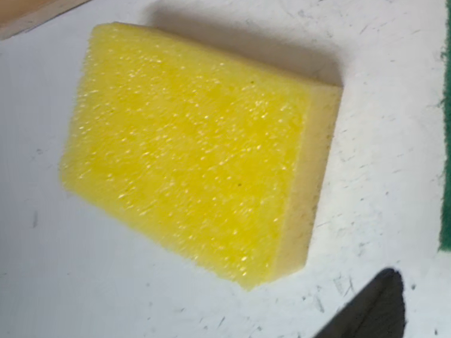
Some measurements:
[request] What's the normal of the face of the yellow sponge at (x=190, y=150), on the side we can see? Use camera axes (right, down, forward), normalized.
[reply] x=-0.81, y=0.11, z=-0.57
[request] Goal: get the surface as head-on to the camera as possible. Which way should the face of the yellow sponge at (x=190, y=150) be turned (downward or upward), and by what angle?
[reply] turn it up by 8°
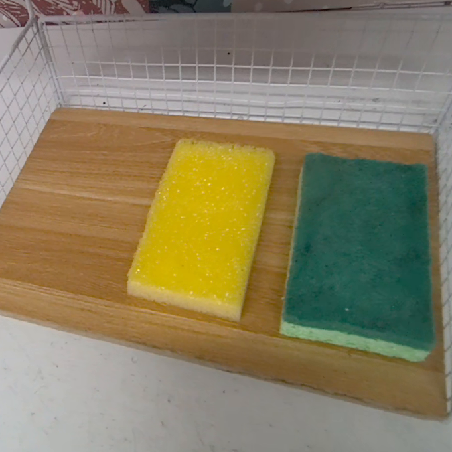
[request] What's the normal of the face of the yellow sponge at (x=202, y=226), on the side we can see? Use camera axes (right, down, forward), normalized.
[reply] x=0.04, y=-0.63, z=-0.78
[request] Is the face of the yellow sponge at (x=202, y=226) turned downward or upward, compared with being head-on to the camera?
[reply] up
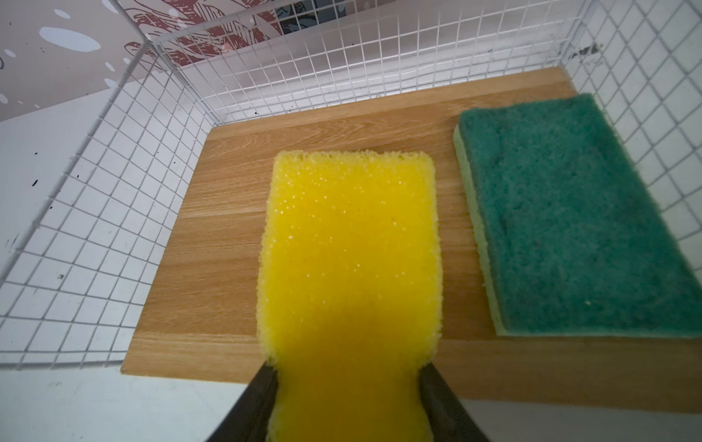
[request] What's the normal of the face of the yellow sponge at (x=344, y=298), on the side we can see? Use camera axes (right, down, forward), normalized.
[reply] x=-0.05, y=-0.30, z=-0.95
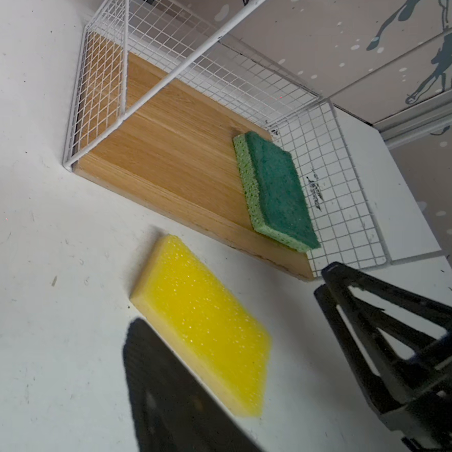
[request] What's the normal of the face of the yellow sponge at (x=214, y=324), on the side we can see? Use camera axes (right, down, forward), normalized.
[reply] x=0.75, y=-0.33, z=-0.57
